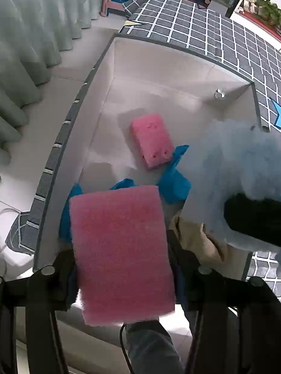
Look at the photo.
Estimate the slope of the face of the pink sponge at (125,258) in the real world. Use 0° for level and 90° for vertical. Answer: 9°
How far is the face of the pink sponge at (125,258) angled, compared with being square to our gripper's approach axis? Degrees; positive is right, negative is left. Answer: -1
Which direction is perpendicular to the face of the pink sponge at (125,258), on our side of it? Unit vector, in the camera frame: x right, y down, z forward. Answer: (0.08, -0.27, -0.96)
